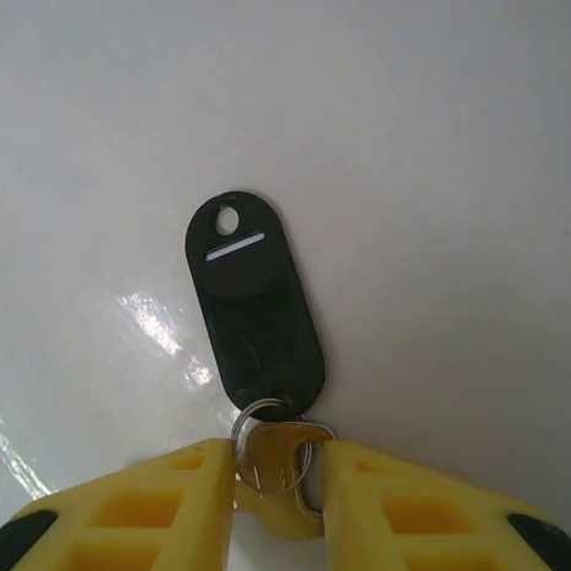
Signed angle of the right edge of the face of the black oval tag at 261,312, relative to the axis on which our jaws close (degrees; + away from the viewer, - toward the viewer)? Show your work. Normal (right, down, forward): x=-0.29, y=-0.03, z=-0.96
Line between the fingertips: x=1.00, y=0.01, z=0.02
Result: -18
